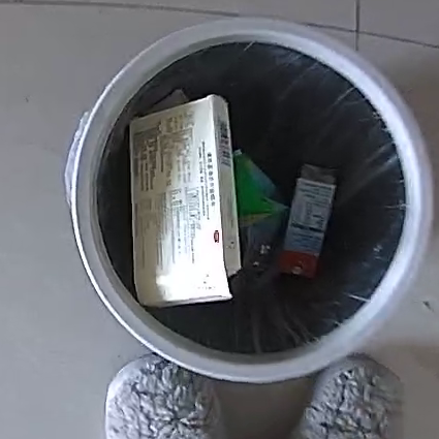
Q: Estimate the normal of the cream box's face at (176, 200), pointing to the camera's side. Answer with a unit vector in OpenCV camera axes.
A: (-0.42, -0.19, -0.89)
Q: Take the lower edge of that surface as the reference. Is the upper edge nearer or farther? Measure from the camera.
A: Farther.
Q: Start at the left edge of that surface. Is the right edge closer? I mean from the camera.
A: Yes.
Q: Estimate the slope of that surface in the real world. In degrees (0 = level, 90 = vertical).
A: 34 degrees.
